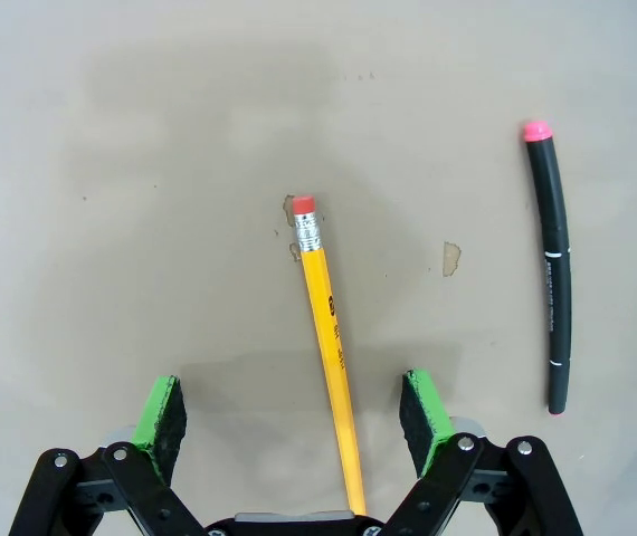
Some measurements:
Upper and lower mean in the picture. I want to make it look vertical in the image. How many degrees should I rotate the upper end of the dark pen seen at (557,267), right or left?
turn it right by 4°

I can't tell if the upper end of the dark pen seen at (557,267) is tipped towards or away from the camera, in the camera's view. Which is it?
towards the camera

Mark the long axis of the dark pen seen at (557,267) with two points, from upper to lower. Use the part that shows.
(536,121) and (555,414)

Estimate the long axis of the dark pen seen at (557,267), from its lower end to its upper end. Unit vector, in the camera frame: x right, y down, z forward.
x=-0.30, y=-0.90, z=-0.32

